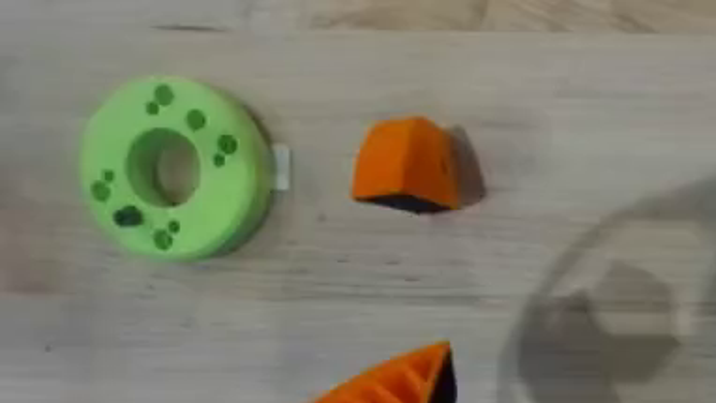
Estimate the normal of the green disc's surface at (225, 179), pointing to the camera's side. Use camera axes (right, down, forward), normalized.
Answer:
[-0.39, -0.08, -0.92]
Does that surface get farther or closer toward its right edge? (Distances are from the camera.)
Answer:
closer
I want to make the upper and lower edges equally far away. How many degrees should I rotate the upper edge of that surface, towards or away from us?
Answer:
turn it towards us by 6 degrees
